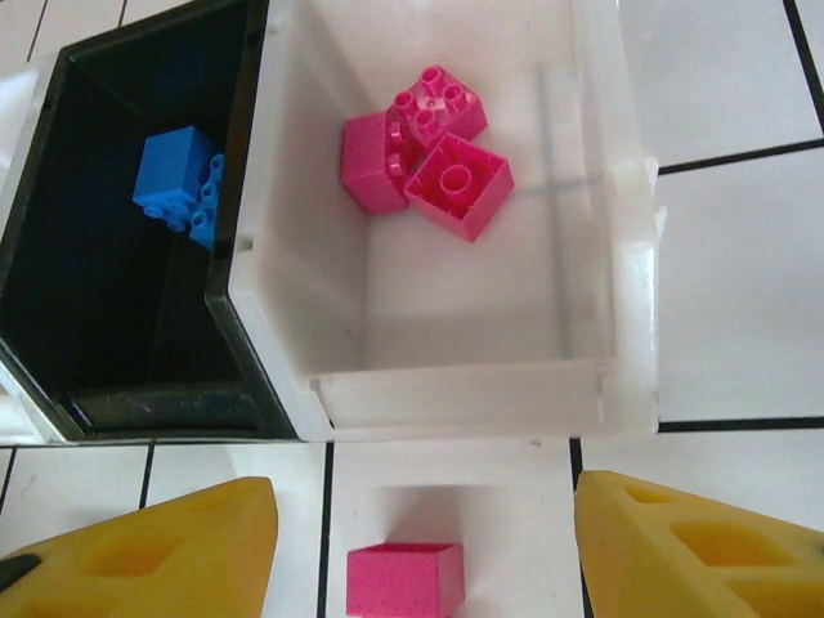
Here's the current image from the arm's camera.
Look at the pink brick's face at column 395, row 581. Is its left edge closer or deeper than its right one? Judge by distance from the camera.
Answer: deeper
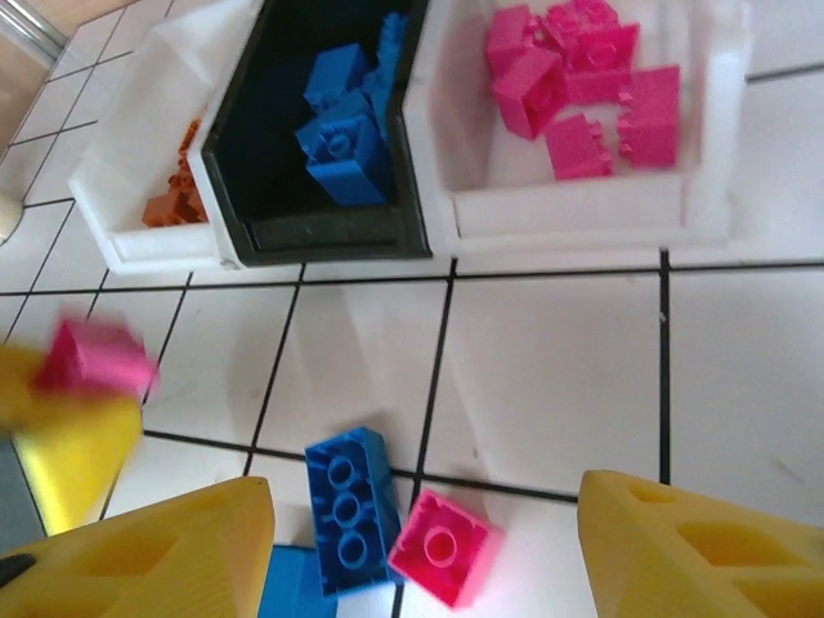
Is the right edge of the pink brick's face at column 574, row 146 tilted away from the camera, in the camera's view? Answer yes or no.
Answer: no
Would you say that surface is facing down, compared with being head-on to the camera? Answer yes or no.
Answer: no
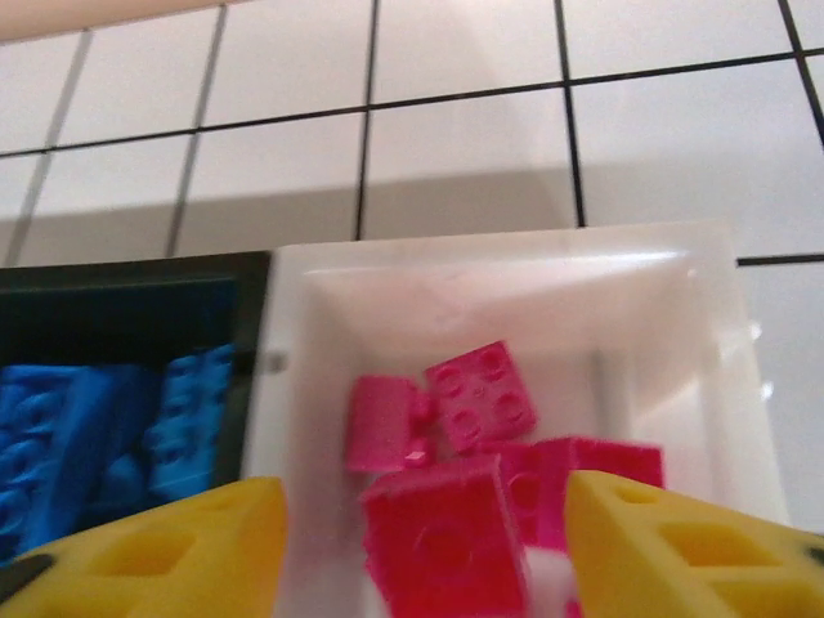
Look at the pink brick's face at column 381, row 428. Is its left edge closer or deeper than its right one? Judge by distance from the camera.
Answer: deeper
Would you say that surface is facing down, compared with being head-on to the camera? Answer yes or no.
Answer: no
